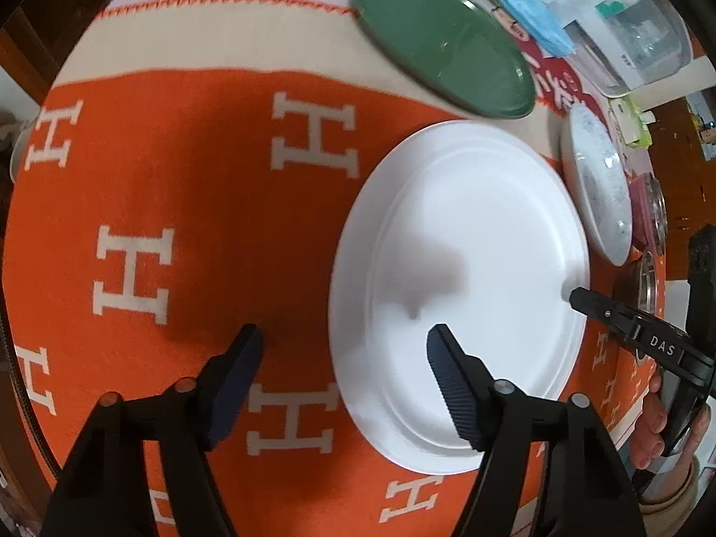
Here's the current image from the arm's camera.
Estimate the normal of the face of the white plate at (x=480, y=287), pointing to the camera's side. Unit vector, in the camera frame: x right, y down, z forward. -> (0.35, -0.03, -0.94)
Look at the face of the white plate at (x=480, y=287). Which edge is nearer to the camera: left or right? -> left
